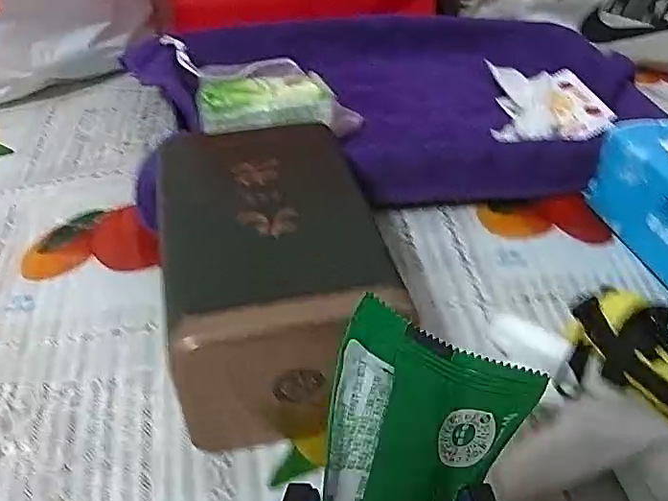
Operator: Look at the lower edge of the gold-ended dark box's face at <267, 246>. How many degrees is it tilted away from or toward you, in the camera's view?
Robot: 49° toward me
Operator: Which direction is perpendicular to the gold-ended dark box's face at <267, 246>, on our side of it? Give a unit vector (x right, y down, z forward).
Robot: [0.03, -0.75, -0.66]
